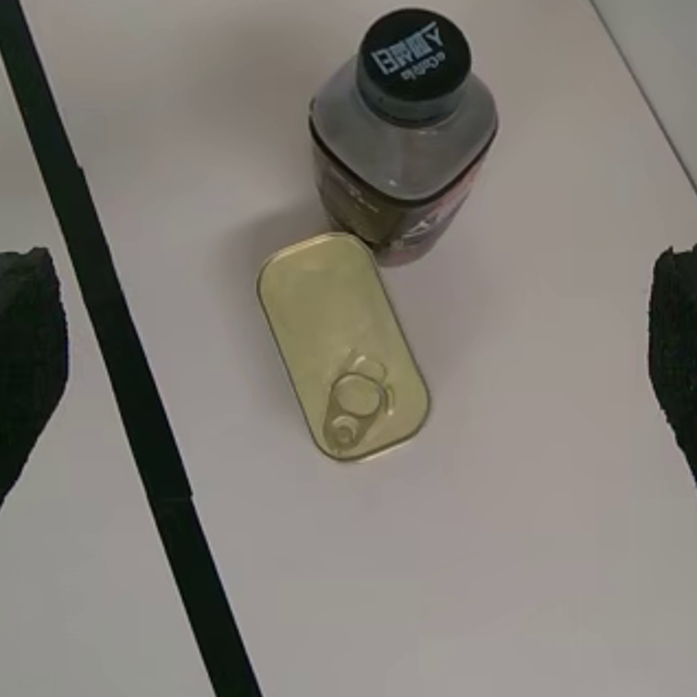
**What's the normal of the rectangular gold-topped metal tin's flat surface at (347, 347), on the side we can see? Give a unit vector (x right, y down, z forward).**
[-0.02, -0.14, -0.99]

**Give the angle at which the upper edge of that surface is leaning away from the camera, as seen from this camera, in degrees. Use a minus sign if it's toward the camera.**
8

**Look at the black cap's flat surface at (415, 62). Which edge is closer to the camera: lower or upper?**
the lower edge

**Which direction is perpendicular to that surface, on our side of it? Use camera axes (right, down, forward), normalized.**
[0.01, -0.16, -0.99]

